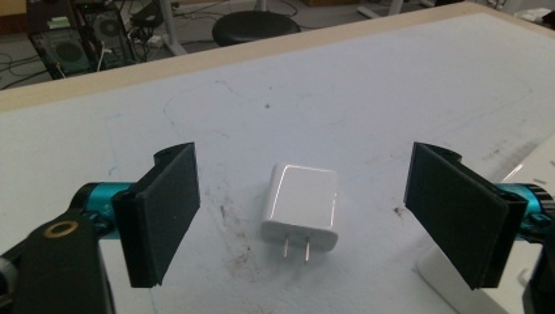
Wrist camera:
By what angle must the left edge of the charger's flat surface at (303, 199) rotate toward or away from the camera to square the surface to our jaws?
Turn it 5° away from the camera
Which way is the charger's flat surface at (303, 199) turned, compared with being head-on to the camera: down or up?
Up
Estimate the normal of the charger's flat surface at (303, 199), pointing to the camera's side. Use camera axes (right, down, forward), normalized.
[0.08, -0.69, -0.72]
